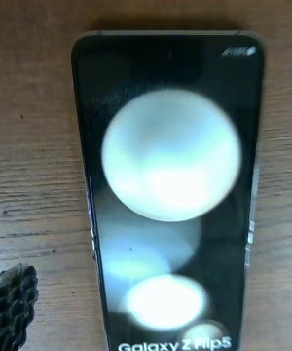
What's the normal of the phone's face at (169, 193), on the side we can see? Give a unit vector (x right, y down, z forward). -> [-0.07, 0.35, -0.93]
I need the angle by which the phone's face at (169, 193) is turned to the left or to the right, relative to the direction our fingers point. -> 3 degrees right
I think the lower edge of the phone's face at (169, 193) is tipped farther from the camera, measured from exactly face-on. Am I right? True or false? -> true
